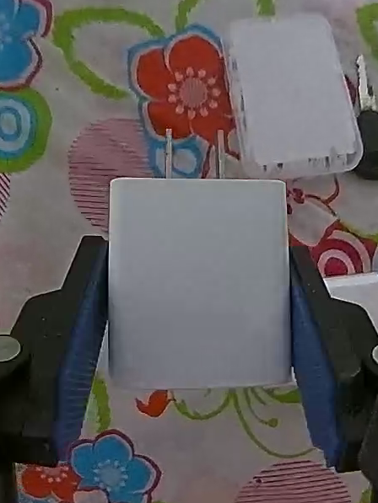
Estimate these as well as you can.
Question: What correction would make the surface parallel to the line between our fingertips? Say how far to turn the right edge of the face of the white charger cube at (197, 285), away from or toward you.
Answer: 0 degrees

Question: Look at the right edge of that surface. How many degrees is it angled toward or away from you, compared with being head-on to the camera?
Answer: Away by 1 degree

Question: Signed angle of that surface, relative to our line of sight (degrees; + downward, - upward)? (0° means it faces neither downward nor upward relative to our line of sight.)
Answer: 0

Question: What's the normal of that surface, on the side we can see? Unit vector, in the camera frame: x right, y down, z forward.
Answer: [0.00, -0.07, -1.00]

